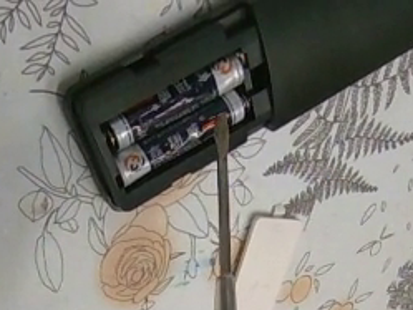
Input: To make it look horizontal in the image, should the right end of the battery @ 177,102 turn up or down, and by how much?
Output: Turn it 29 degrees down.
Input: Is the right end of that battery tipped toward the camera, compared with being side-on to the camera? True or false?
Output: False.
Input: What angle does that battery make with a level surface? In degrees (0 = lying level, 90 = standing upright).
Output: 1 degree.
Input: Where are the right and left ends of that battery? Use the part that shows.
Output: 247,63 and 108,141
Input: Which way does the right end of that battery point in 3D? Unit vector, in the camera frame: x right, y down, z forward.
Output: x=0.81, y=-0.45, z=0.38
